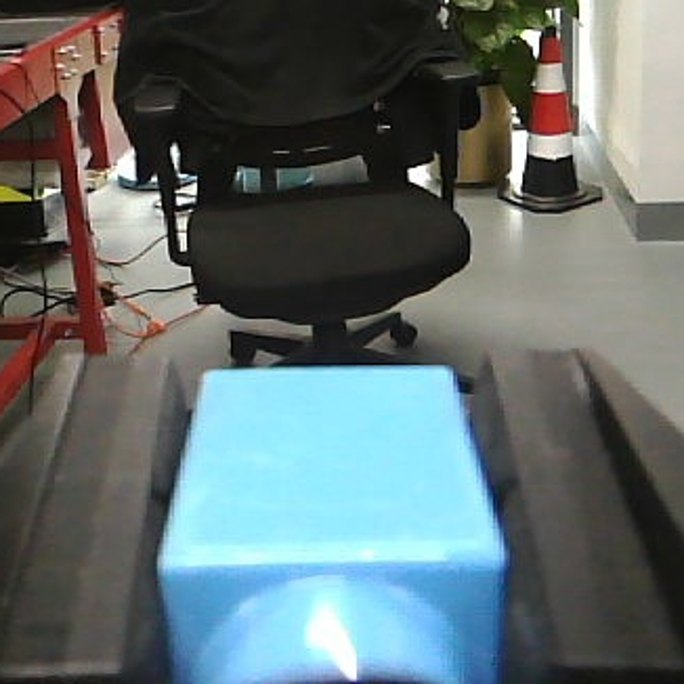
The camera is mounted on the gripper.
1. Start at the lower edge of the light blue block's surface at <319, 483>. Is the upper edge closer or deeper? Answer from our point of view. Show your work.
Normal (right, down, forward): [0.00, -0.87, -0.49]
Result: deeper
